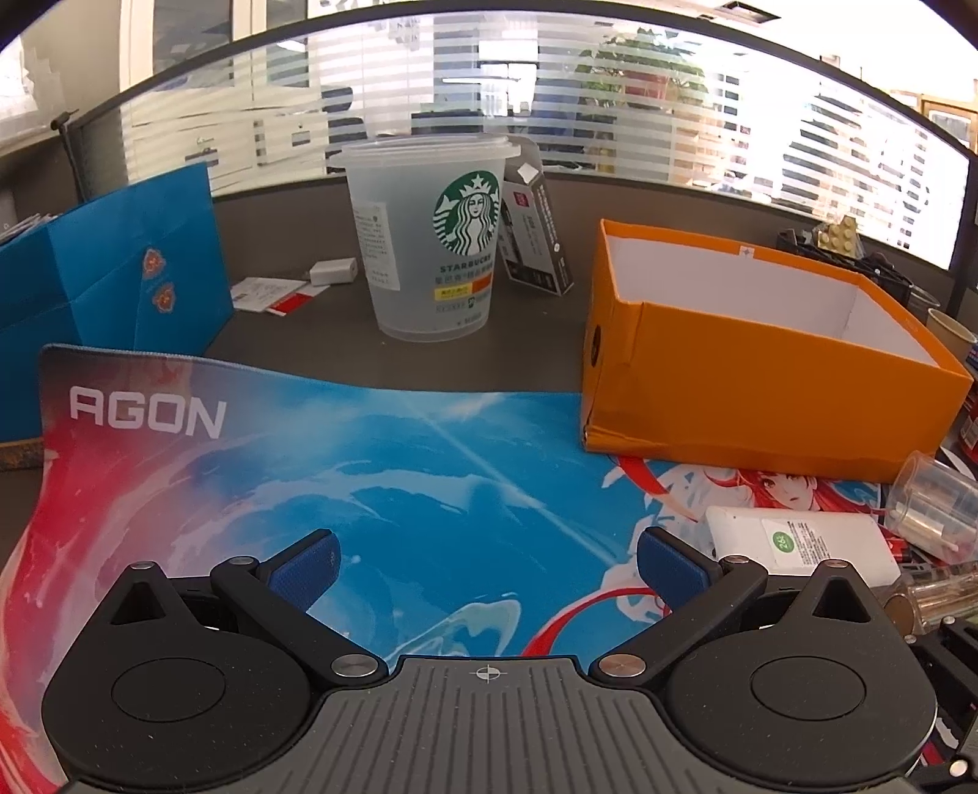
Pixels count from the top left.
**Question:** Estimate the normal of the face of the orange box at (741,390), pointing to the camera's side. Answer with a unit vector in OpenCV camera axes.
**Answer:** (-0.20, 0.56, -0.81)

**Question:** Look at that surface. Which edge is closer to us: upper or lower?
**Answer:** Upper.

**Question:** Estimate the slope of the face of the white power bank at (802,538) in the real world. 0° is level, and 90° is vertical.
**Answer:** 5 degrees.

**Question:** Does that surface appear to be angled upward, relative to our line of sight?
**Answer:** Yes.

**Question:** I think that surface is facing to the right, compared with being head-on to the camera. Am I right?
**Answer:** Yes.

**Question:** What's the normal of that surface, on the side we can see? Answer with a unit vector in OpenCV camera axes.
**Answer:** (0.09, -0.81, -0.59)

